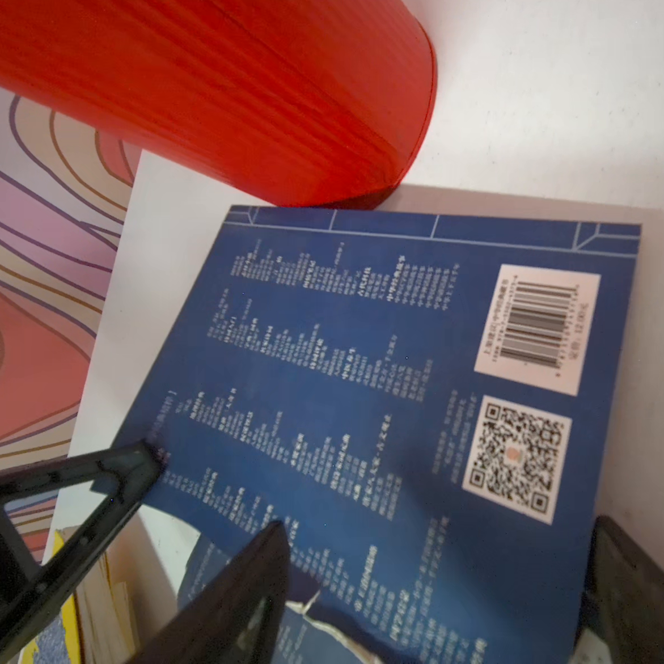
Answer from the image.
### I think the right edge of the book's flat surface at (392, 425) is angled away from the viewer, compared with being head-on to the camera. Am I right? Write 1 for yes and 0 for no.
0

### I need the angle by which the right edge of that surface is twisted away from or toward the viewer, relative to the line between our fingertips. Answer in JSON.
{"direction": "toward", "degrees": 25}

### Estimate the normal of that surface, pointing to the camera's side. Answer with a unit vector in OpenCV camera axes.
(-0.64, -0.30, -0.71)

